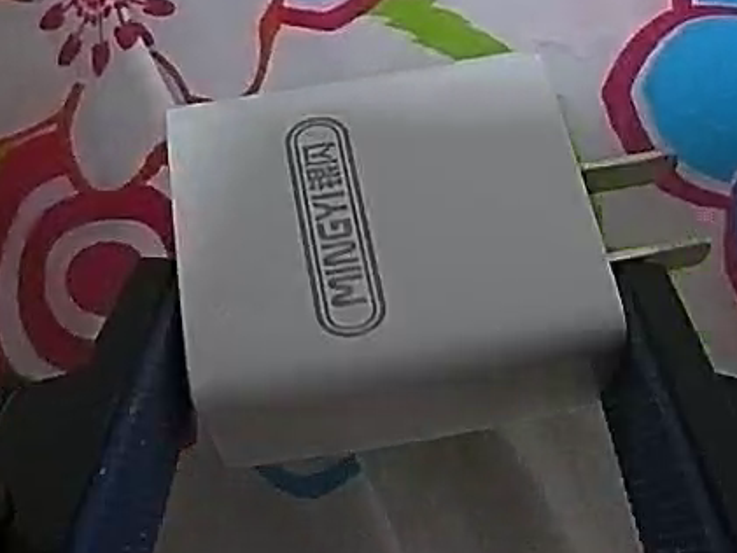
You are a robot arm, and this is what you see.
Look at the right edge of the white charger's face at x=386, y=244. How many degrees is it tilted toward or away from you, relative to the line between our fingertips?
2° toward
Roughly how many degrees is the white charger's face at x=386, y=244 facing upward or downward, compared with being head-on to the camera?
27° up
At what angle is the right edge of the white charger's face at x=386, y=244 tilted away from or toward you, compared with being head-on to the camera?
3° toward
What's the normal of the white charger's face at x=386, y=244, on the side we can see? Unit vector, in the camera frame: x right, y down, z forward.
(-0.05, -0.43, -0.90)
